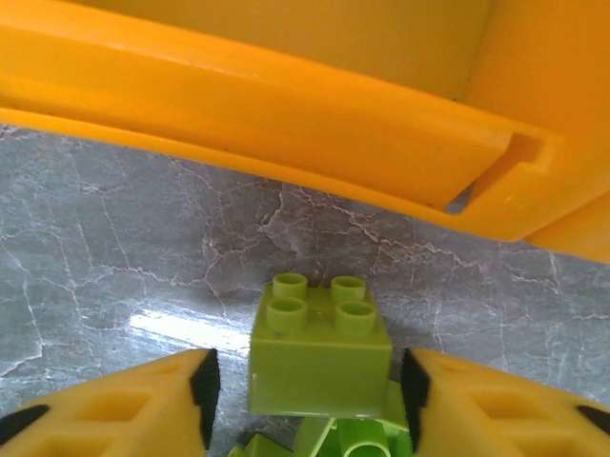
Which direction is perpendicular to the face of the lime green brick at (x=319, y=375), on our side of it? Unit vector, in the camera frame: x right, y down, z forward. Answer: x=-0.08, y=0.18, z=-0.98
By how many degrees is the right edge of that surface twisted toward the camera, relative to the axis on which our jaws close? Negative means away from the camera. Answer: 4
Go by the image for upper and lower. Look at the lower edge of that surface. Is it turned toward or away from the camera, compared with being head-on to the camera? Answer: Away
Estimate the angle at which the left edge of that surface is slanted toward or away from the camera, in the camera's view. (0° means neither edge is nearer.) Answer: 3° away
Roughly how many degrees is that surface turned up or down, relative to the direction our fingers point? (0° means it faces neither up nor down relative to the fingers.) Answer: 16° up
